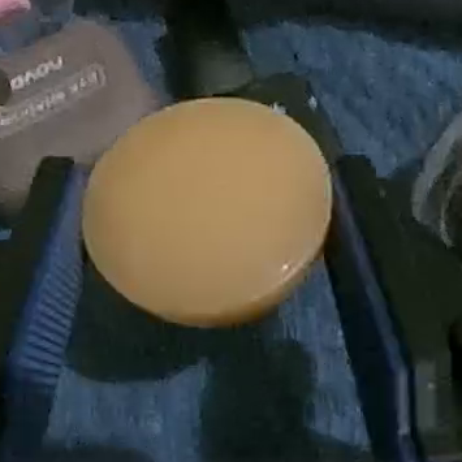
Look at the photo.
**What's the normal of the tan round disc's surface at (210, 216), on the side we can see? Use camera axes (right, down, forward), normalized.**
(-0.17, -0.38, -0.91)

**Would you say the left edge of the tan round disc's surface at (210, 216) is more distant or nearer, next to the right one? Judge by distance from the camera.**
More distant

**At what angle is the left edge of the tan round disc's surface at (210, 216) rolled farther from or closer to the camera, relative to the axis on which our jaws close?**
12 degrees farther

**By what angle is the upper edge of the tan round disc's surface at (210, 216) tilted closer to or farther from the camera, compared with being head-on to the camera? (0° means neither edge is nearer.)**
24 degrees farther

